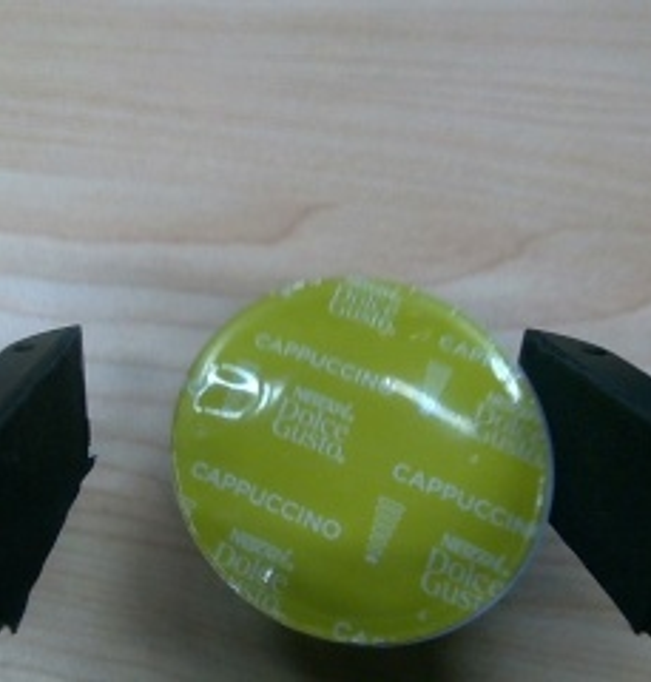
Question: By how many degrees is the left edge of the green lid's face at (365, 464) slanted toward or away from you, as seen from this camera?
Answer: toward me by 6°

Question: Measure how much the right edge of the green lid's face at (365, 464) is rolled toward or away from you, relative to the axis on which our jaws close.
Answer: toward me by 6°

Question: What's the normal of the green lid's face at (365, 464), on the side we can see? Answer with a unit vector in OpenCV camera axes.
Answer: (0.04, -0.19, -0.98)

